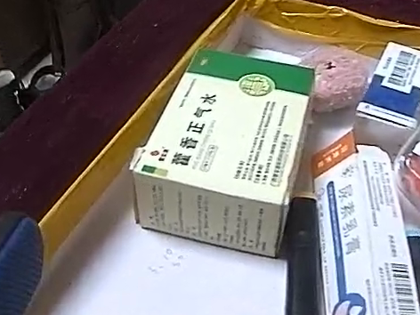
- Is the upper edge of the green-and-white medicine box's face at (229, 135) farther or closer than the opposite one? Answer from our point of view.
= farther
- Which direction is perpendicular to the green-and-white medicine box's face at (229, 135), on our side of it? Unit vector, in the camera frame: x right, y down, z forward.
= x=0.01, y=-0.67, z=-0.74
